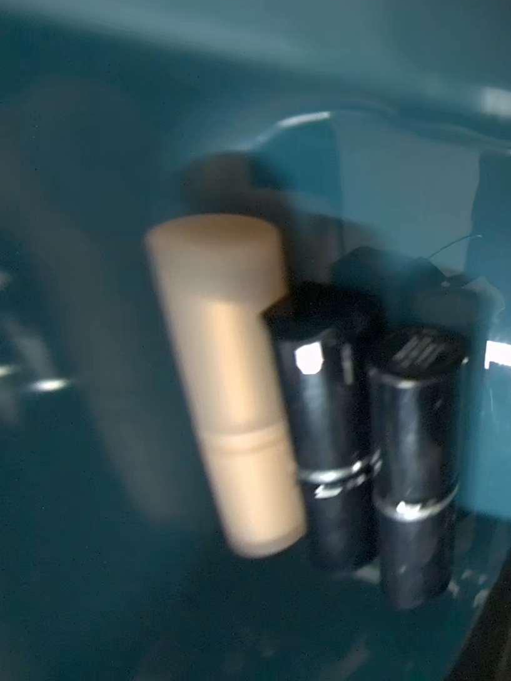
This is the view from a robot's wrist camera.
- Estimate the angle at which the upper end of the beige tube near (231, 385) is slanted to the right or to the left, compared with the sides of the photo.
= 11° left
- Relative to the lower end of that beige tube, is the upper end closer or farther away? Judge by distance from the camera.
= Closer
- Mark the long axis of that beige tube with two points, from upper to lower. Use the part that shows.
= (199, 214) and (264, 557)
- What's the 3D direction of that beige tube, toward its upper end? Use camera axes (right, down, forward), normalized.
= x=-0.13, y=-0.85, z=-0.50
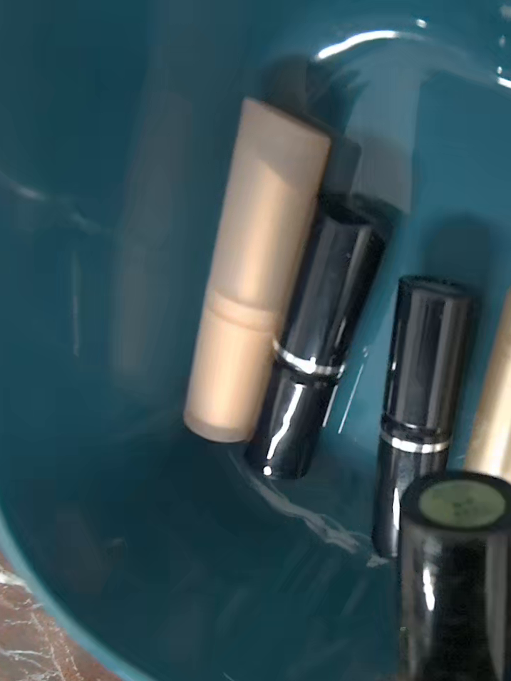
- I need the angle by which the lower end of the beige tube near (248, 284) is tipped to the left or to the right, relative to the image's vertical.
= 12° left
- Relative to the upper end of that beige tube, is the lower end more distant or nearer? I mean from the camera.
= More distant
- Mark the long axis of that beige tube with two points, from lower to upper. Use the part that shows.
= (215, 441) and (283, 113)
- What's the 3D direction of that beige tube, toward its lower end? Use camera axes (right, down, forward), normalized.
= x=-0.22, y=0.88, z=0.42
